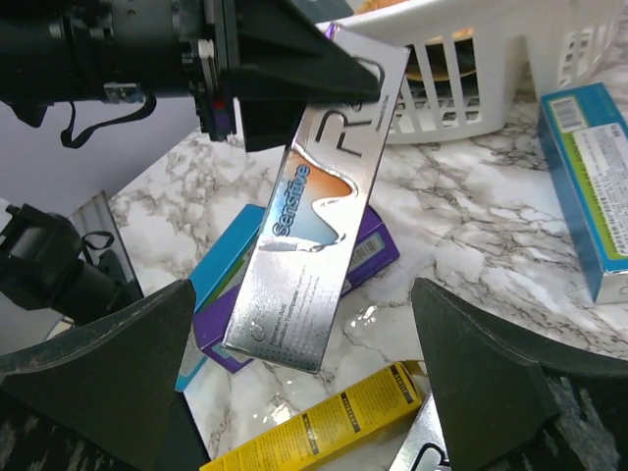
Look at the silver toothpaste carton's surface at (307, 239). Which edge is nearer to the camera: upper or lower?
Lower.
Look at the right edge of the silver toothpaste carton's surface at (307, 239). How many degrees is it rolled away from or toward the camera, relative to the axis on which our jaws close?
Away by 5°.
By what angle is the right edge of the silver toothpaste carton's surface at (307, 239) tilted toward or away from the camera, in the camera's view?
Away by 4°.
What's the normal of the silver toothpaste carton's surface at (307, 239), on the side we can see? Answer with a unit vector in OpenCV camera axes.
x=0.08, y=-0.22, z=-0.97
